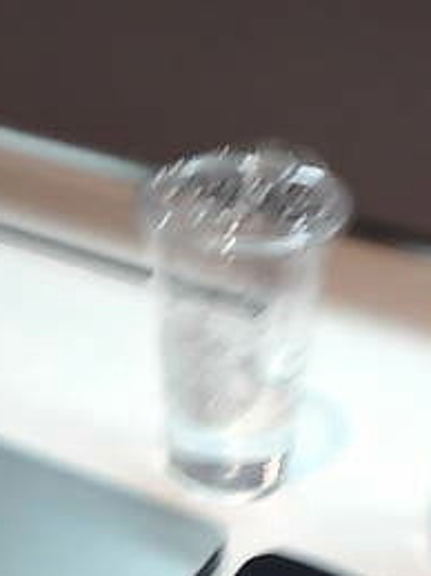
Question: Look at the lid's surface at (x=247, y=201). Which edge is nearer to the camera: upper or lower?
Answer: lower

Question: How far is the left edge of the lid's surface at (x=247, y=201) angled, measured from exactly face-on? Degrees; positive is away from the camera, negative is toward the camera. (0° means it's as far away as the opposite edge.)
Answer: -2

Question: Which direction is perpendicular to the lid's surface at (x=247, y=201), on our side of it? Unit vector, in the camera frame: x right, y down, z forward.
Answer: x=-0.01, y=-0.83, z=-0.56

